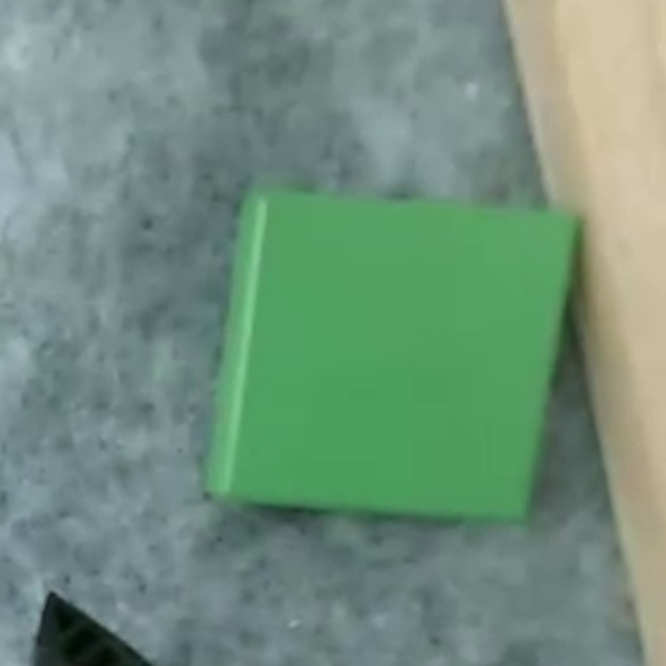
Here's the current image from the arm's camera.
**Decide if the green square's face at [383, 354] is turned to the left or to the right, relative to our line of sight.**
right

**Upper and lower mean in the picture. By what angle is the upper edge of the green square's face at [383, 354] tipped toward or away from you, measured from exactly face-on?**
0°

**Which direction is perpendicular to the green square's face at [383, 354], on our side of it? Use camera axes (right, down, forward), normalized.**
(0.23, -0.03, -0.97)

